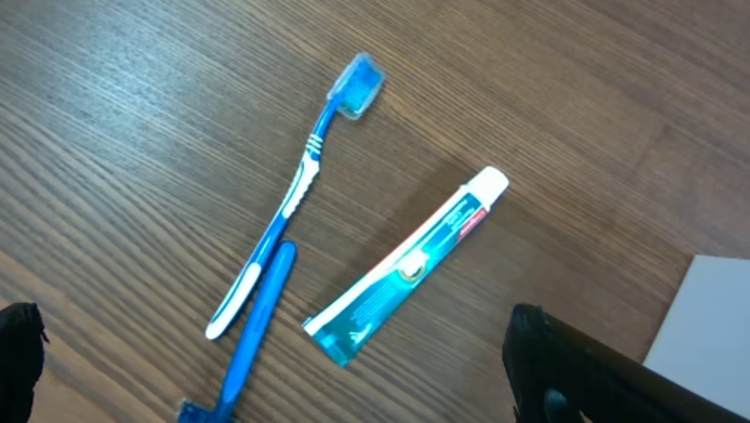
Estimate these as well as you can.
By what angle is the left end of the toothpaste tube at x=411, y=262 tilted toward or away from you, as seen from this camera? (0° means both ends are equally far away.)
5 deg toward

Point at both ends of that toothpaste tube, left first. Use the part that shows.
x=320, y=348 and x=503, y=174

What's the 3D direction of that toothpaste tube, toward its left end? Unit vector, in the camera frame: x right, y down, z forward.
(-0.72, 0.69, -0.10)

